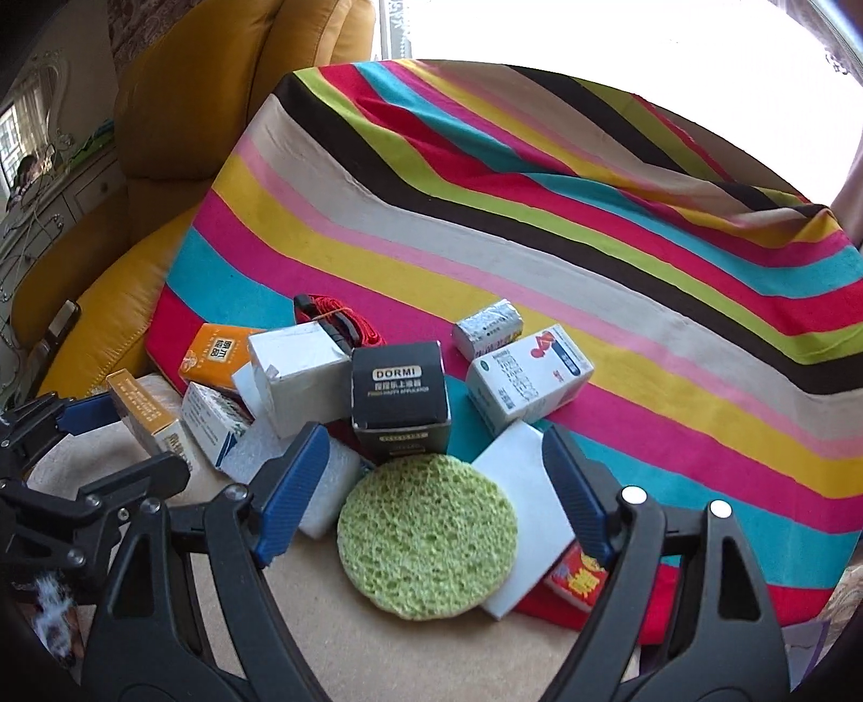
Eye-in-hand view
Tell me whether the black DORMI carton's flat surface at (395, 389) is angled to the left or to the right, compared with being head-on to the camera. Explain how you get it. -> Normal (right, down, forward): x=-0.07, y=-0.53, z=-0.84
Result: to the left
